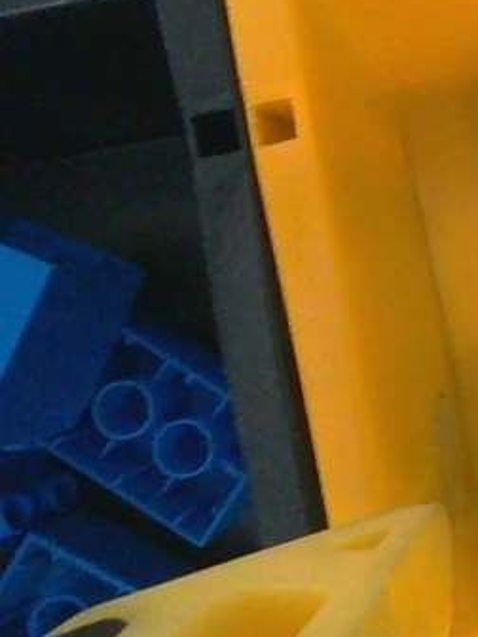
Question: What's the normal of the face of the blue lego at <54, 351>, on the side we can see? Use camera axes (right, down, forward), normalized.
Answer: [0.84, 0.40, -0.36]

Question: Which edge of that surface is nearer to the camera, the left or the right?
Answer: the left edge

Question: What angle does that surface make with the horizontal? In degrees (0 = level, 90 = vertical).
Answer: 90°

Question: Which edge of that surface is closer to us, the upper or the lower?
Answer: the upper edge

